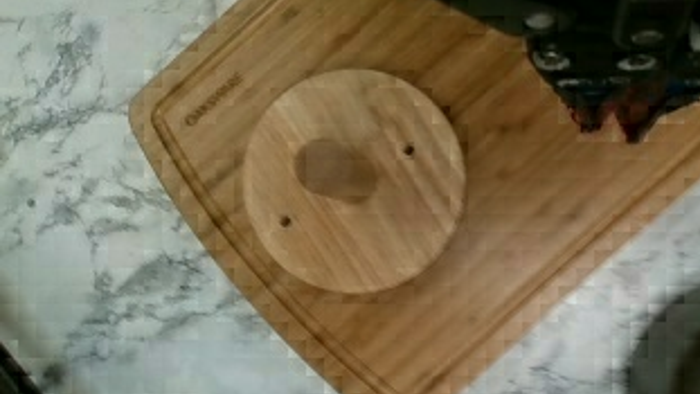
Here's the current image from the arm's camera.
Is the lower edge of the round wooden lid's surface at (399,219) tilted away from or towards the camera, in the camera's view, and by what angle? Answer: Towards by 4°.
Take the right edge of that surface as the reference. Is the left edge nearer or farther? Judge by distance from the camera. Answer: Farther.
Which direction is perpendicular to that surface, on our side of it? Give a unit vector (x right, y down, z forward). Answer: (-0.26, -0.10, -0.96)
